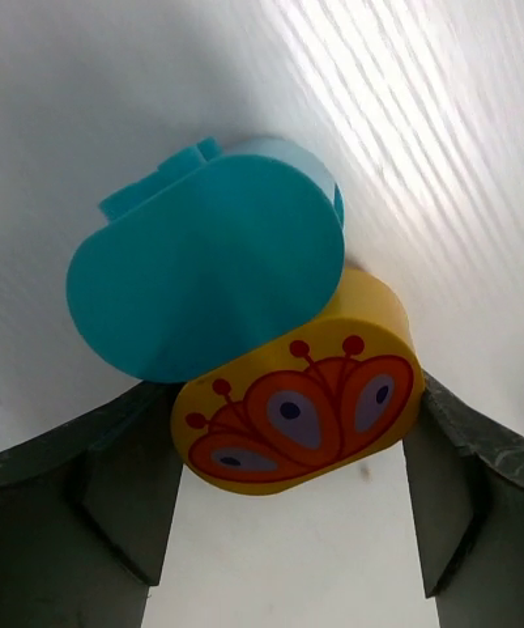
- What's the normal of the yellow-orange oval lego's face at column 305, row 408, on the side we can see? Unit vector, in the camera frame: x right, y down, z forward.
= (-0.05, 0.46, -0.89)
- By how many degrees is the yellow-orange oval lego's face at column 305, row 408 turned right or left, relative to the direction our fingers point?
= 3 deg right
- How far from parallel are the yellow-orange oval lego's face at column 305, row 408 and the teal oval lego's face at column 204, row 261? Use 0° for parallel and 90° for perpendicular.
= 4 deg
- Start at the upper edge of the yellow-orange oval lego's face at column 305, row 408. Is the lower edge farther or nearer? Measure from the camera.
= farther
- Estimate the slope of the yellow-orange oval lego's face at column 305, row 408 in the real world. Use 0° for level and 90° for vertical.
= 7 deg
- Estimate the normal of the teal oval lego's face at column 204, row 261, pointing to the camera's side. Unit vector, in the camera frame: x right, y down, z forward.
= (-0.07, 0.40, -0.91)
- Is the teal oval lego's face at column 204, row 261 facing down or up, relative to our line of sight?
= down
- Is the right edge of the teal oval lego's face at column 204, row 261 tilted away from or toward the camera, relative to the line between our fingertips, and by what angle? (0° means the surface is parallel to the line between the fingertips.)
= 2 deg away from the camera
